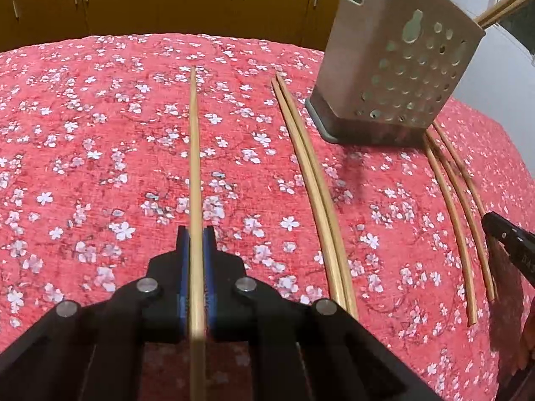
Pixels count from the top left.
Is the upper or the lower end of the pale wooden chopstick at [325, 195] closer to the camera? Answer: Lower
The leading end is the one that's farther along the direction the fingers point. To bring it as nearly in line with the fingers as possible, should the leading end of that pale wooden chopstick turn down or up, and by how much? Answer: Turn it 36° down
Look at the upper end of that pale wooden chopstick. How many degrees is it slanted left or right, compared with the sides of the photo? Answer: 17° left
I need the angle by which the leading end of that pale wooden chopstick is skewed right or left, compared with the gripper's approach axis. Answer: 1° right
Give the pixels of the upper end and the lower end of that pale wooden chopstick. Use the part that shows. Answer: [277, 73] and [353, 321]
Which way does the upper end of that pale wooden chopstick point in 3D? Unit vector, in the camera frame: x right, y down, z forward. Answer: x=-0.15, y=-0.84, z=0.51
